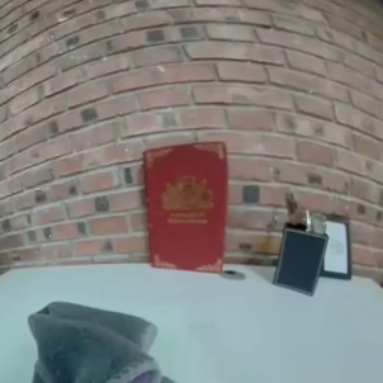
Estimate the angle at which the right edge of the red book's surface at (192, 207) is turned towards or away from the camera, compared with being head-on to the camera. Towards by 7 degrees
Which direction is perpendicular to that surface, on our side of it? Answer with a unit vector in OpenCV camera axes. (-0.12, 0.00, -0.99)
